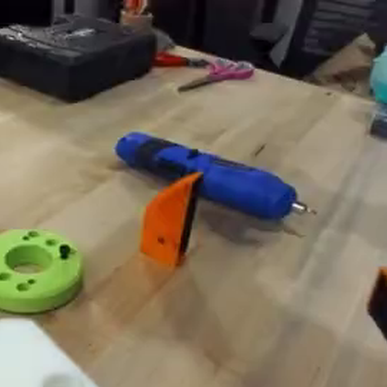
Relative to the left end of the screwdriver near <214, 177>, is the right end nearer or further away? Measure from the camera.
nearer
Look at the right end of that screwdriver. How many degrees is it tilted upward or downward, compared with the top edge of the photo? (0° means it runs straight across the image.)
down by 21 deg
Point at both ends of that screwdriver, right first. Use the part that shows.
<313, 215> and <118, 139>
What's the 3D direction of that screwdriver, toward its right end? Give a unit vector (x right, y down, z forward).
(0.87, 0.37, -0.34)
